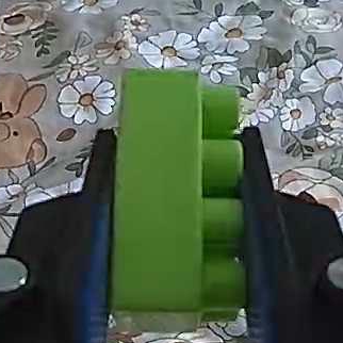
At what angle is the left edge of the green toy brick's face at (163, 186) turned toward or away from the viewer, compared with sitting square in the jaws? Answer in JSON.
{"direction": "toward", "degrees": 4}
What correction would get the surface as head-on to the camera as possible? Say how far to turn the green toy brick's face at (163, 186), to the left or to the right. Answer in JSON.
{"turn": "left", "degrees": 3}
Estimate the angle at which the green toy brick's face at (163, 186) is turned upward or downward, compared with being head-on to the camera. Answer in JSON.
{"direction": "up", "degrees": 17}
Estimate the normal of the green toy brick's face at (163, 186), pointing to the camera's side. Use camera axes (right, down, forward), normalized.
x=0.06, y=-0.32, z=-0.94
